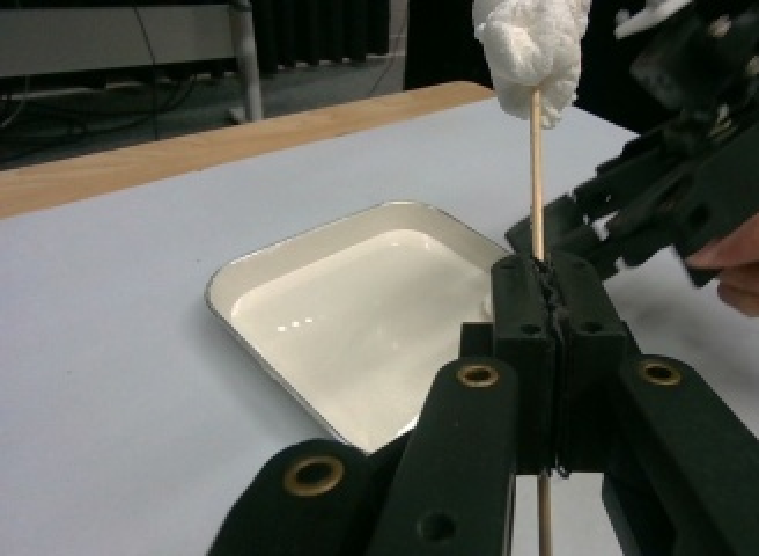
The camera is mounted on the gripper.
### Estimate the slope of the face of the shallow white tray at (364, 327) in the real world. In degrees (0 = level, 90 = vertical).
0 degrees

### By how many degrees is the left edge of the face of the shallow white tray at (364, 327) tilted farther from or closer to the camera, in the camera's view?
0 degrees

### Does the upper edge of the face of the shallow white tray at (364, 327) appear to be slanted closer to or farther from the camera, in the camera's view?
farther from the camera

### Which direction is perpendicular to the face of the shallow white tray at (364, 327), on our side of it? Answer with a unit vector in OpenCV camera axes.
(0.03, -0.77, -0.64)

